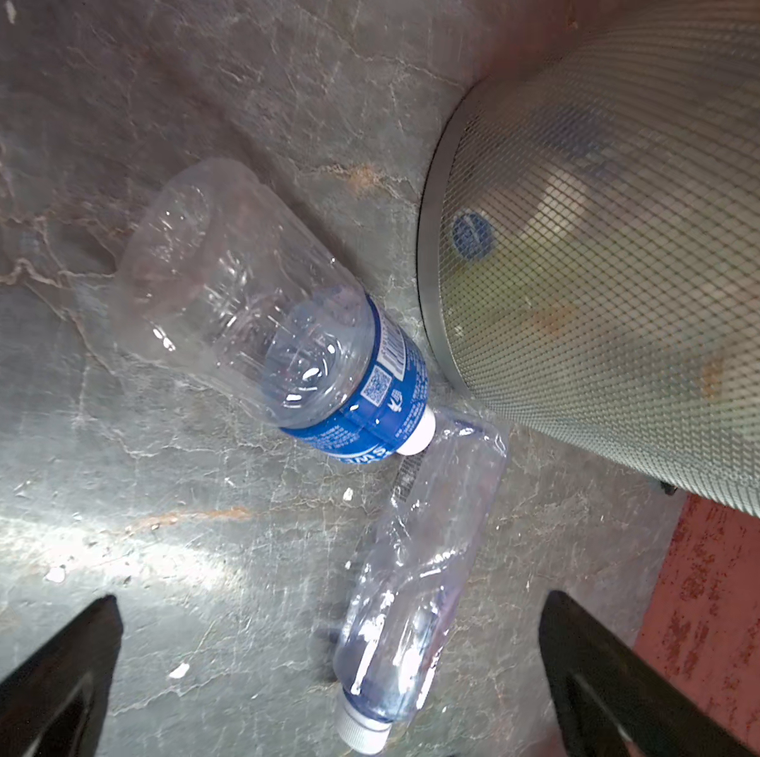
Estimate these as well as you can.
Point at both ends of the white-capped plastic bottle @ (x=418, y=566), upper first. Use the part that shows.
(x=470, y=415) and (x=354, y=750)

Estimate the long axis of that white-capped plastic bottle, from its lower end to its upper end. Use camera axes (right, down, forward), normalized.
x=0.35, y=-0.93, z=0.08

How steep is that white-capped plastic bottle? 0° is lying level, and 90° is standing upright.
1°.

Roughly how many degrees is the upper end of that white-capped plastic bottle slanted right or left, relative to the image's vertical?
19° right.

